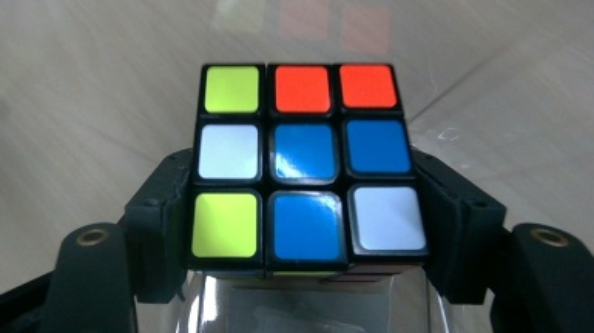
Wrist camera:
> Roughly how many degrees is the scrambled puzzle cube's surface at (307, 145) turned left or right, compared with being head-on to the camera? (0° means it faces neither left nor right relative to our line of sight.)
6° right
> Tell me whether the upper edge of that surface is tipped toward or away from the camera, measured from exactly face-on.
away
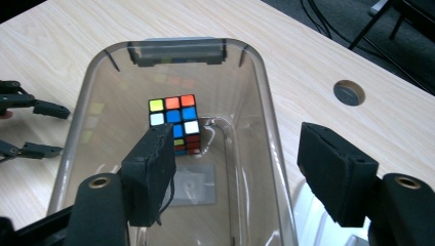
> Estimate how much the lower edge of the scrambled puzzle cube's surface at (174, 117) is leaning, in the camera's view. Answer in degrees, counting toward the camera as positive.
29
